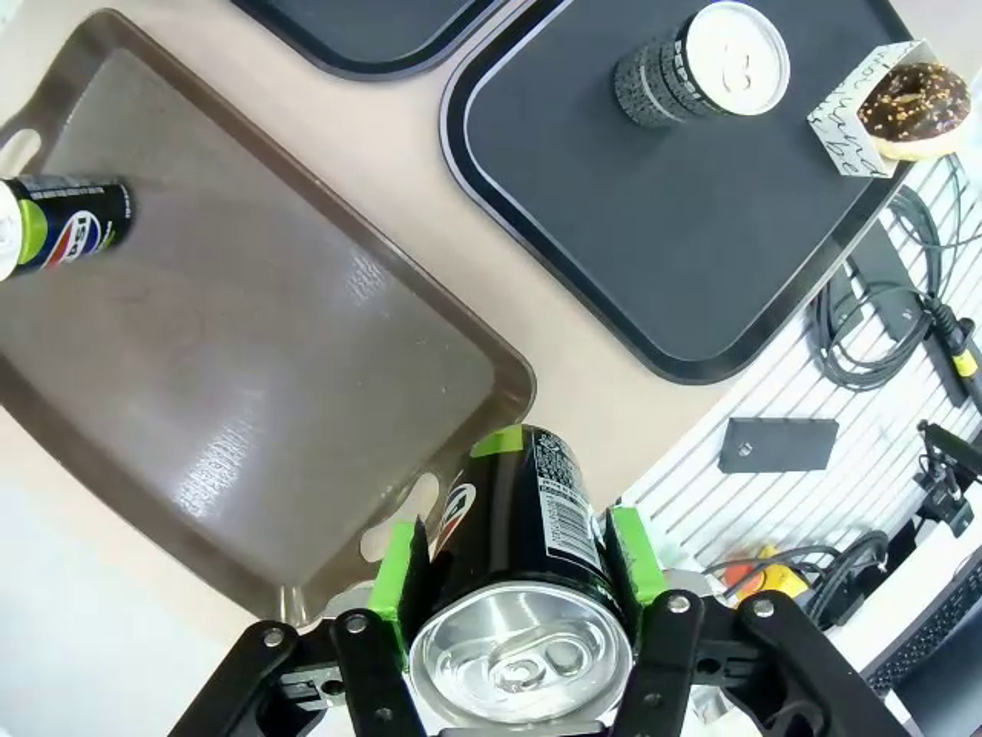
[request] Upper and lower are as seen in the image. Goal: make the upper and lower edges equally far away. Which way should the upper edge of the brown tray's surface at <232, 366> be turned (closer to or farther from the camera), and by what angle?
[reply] Turn it farther from the camera by 20°
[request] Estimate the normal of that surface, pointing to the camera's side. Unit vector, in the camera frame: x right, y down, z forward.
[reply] (0.08, 0.33, -0.94)
